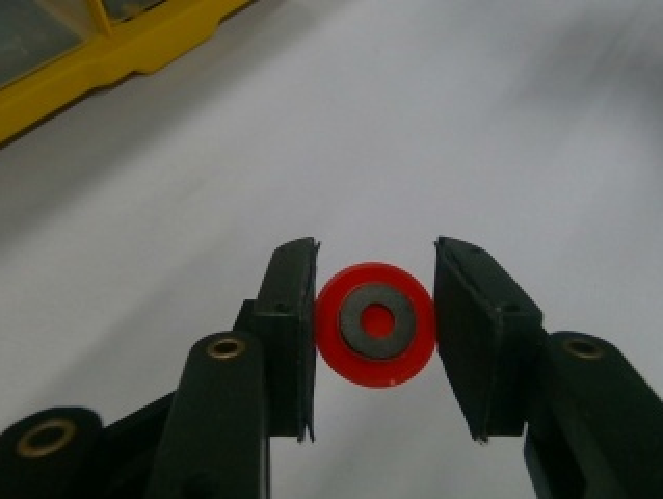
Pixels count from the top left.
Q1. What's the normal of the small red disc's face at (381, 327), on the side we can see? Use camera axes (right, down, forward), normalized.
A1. [-0.02, -0.09, -1.00]

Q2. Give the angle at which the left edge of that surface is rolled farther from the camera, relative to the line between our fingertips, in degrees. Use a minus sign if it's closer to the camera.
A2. 1

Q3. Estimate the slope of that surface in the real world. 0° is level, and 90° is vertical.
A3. 26 degrees

